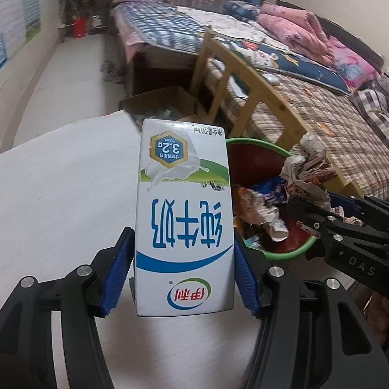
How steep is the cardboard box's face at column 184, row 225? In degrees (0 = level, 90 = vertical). 13 degrees.
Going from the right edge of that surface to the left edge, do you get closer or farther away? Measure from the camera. Closer.
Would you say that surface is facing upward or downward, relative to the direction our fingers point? Upward.
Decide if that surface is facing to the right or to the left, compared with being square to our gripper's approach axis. To the right.
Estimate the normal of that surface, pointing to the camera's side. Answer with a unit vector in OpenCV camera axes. x=0.26, y=-0.27, z=-0.93
